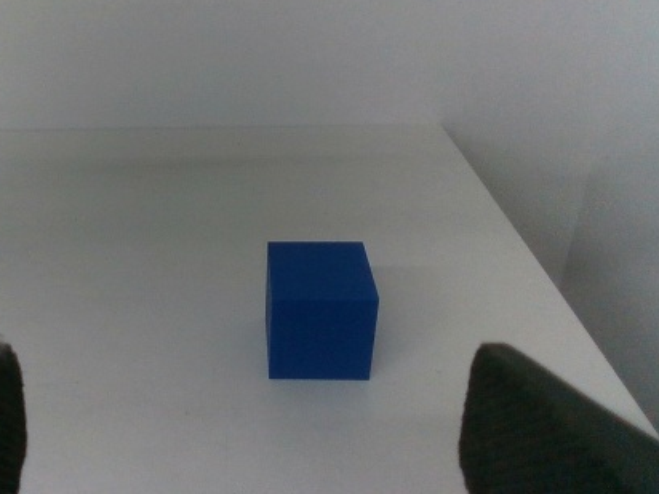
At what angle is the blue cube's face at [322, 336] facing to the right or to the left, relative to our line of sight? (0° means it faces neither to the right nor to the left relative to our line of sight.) 4° right
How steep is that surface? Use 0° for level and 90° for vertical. 80°
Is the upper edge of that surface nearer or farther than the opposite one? Nearer
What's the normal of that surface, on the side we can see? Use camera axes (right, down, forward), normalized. [0.05, 0.68, -0.73]
